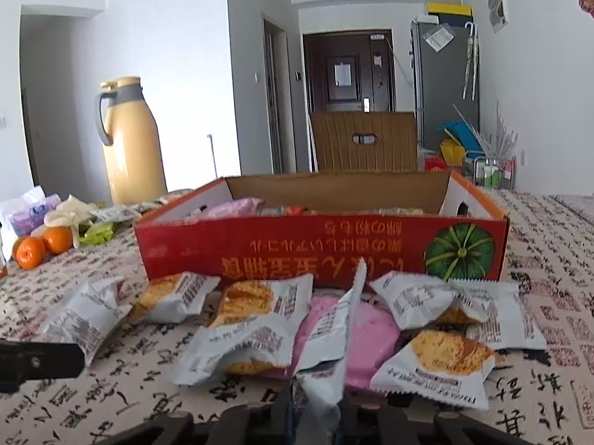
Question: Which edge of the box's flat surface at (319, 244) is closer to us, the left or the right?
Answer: The right edge.

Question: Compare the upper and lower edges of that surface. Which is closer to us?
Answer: The upper edge.

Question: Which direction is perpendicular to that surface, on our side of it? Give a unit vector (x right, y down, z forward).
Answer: (-0.19, 0.34, -0.92)

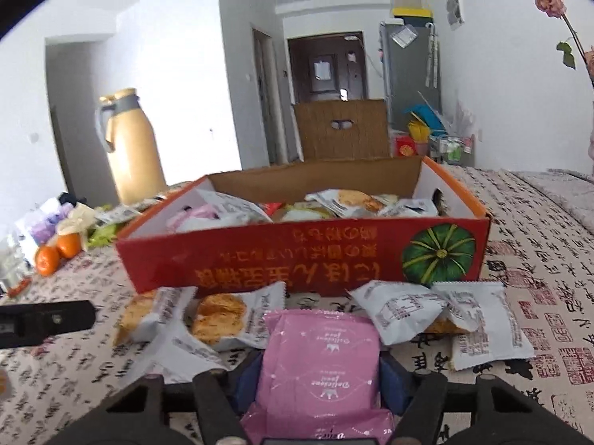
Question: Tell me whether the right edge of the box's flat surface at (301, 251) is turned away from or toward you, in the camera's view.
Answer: Toward.

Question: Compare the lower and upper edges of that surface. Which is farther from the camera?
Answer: The lower edge.

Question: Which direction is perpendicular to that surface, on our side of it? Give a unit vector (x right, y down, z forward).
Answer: (-0.16, 0.44, -0.88)

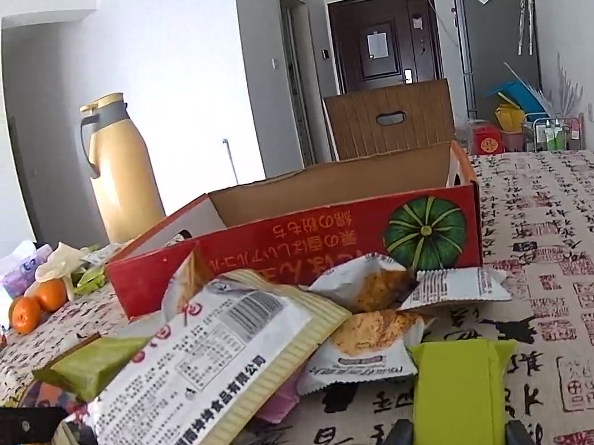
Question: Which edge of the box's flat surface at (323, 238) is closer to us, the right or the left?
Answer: The right edge.

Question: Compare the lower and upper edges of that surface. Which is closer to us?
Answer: The upper edge.

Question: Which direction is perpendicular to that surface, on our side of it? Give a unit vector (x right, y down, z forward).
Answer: (-0.25, 0.34, -0.91)

